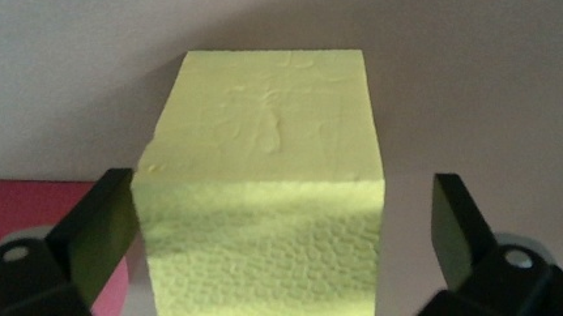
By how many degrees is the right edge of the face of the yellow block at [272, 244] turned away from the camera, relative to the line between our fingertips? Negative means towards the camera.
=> -1
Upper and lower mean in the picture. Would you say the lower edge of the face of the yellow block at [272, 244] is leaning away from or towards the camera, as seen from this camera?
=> away
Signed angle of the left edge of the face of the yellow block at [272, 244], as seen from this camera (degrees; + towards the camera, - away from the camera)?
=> -6
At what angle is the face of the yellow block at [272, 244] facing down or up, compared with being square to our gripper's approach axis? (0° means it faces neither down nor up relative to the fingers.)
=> 17 degrees down
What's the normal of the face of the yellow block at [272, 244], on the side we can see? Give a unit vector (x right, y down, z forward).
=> x=-0.06, y=0.63, z=-0.78
